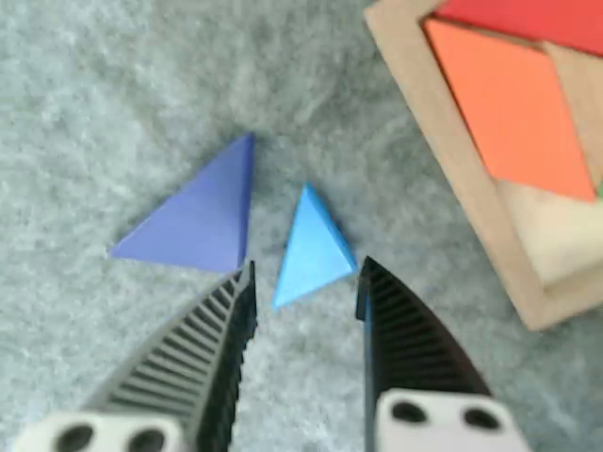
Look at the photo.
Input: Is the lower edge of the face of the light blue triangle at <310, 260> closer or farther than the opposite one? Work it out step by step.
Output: Normal (right, down, forward): (-0.09, 0.37, -0.93)
Result: Farther
